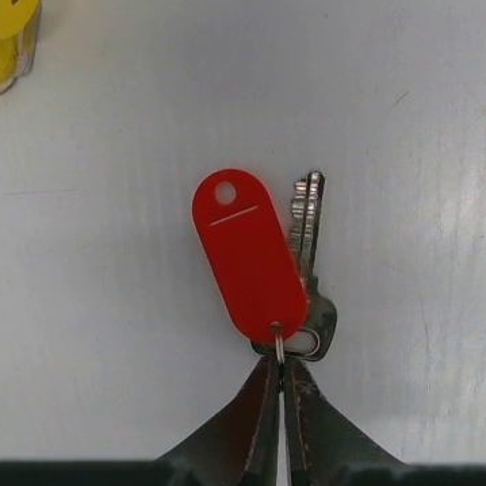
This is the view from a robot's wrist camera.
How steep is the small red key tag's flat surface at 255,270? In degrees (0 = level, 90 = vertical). 2°
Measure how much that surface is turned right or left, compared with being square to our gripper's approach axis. left by 10°
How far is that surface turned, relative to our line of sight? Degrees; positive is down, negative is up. 9
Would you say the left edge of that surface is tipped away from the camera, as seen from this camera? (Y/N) Y
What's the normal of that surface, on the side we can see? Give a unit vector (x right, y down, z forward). x=-0.22, y=0.11, z=-0.97
